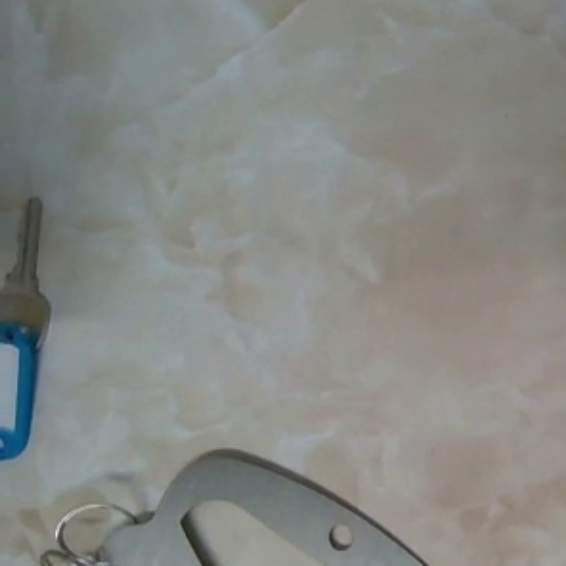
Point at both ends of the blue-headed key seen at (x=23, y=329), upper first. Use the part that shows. (x=27, y=197) and (x=19, y=459)
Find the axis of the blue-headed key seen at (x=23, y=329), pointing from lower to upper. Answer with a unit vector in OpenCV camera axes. [0.03, -0.98, 0.18]
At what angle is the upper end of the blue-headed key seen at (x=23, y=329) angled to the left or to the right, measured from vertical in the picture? right by 2 degrees
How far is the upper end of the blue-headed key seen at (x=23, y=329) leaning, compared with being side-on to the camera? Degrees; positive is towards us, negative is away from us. -7
